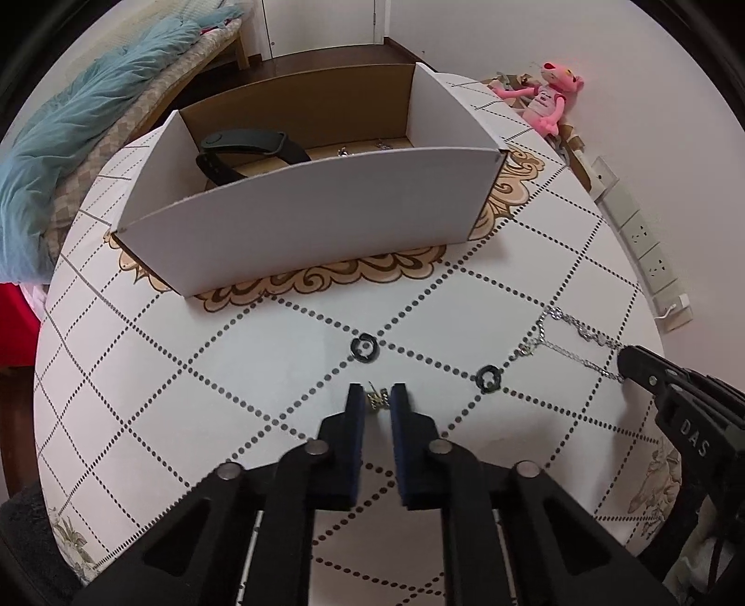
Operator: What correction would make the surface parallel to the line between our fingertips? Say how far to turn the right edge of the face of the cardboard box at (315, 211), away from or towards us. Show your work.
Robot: Normal (right, down, forward): [0.22, 0.90, -0.38]
Line between the fingertips: [1.00, 0.01, 0.00]
Result: Turn it 13 degrees towards us
